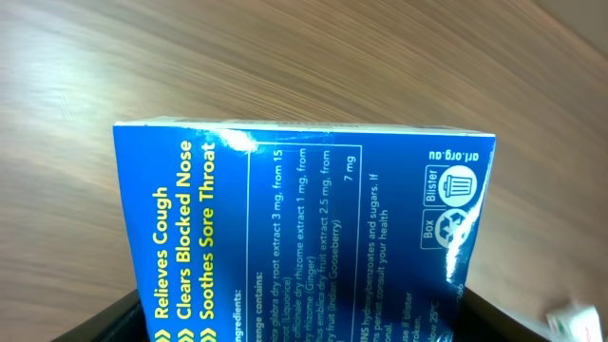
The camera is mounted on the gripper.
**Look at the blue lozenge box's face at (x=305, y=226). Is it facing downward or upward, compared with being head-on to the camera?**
Down.

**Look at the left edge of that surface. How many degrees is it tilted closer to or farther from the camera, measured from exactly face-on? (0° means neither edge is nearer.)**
3 degrees closer.

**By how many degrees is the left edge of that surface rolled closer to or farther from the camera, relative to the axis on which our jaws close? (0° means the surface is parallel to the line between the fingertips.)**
3 degrees closer.

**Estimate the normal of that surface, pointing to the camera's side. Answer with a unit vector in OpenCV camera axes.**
(0.05, 0.12, -0.99)

